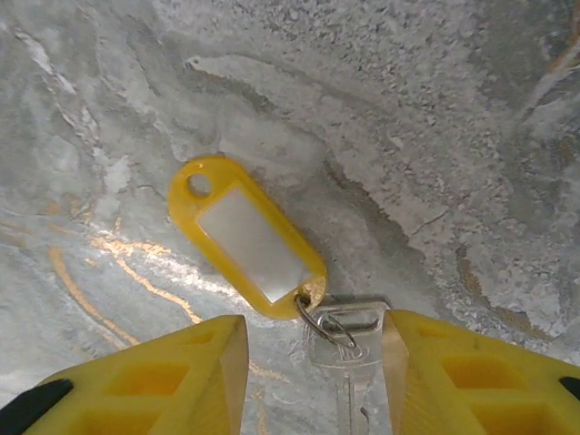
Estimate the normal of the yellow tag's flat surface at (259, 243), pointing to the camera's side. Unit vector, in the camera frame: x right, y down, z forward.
[-0.02, 0.33, -0.94]
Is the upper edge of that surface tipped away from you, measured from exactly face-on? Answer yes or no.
No
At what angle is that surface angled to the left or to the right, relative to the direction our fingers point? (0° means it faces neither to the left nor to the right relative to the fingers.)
2 degrees right
